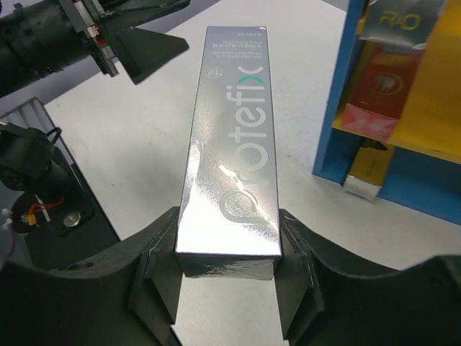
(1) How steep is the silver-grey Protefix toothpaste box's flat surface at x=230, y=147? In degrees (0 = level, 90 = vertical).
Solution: 8 degrees.
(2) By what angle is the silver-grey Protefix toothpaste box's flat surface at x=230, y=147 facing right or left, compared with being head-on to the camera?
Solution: 1 degree left.
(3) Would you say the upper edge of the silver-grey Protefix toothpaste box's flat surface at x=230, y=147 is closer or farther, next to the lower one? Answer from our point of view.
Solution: Farther.
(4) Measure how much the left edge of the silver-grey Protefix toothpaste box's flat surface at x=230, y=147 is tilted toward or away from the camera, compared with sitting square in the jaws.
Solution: 2 degrees away.
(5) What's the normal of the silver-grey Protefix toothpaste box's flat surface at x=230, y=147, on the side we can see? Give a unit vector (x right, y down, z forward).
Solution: x=-0.02, y=-0.55, z=-0.83
